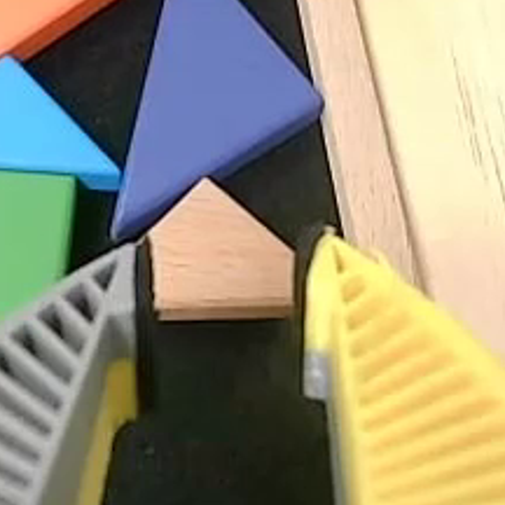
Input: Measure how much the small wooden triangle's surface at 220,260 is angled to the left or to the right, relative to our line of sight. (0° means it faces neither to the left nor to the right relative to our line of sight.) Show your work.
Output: Normal (right, down, forward): x=0.08, y=-0.38, z=-0.92
Result: To the right by 4°
